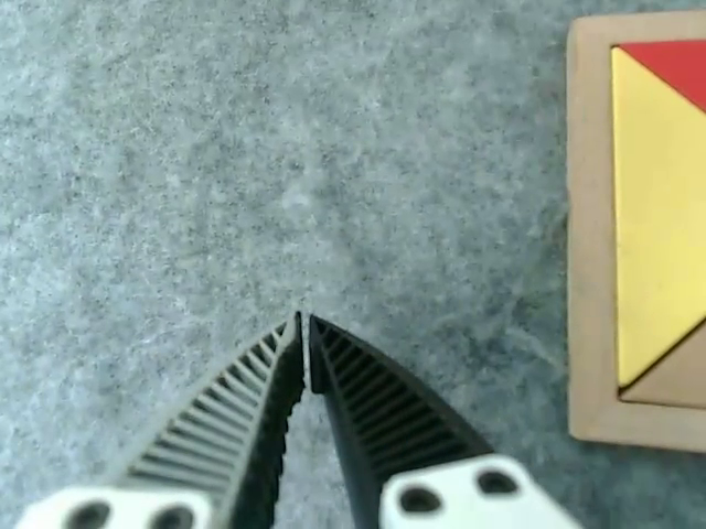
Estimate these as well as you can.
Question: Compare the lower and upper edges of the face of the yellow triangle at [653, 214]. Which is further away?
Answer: upper

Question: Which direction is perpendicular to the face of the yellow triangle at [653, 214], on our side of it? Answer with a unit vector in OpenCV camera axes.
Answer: (-0.20, -0.20, -0.96)

